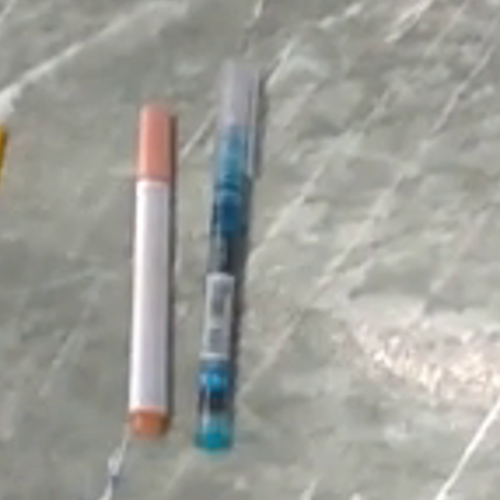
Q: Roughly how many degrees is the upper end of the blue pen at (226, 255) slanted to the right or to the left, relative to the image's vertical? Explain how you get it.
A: Ends: upper (242, 64); lower (211, 449)
Result: Right by 5°.
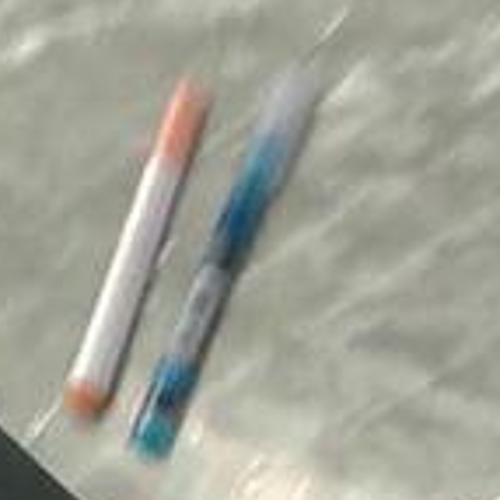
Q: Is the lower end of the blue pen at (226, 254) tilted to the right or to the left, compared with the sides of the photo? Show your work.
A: Ends: lower (142, 451); upper (310, 55)
Result: Left.
